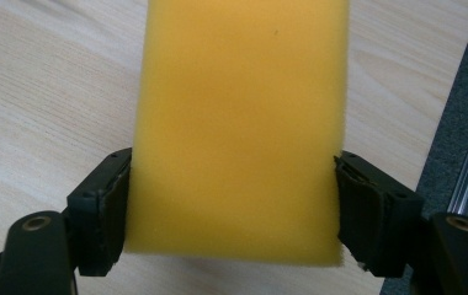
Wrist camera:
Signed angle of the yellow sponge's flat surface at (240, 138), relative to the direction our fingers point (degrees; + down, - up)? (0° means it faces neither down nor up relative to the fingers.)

-22

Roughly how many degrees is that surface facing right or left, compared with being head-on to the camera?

8° right

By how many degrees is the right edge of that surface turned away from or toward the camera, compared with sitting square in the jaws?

0°

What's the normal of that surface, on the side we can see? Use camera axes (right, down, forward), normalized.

x=0.12, y=-0.07, z=-0.99

